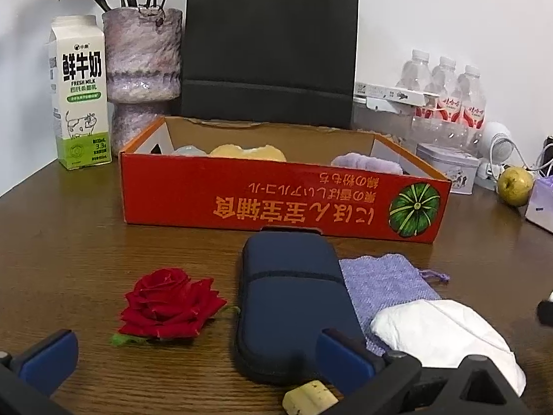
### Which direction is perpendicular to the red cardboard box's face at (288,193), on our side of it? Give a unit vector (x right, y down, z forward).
(0.10, 0.42, -0.90)

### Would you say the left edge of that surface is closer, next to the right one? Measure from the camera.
Yep

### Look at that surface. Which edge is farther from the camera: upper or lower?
Lower

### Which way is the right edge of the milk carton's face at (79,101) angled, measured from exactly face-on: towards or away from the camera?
Away

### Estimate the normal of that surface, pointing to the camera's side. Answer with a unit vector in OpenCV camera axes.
(0.67, 0.33, -0.67)

